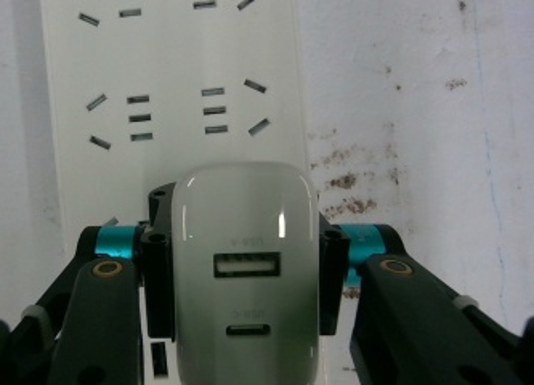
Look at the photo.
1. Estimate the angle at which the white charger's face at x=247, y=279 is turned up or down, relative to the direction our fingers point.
Up by 15 deg
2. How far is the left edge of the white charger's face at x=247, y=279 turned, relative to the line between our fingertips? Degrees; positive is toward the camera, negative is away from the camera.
-2
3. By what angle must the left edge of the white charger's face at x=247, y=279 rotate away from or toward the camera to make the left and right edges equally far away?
Turn it away from the camera by 7 deg
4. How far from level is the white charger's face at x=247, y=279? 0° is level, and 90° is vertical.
2 deg
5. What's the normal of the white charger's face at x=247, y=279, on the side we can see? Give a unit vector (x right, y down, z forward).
[0.18, 0.06, -0.98]
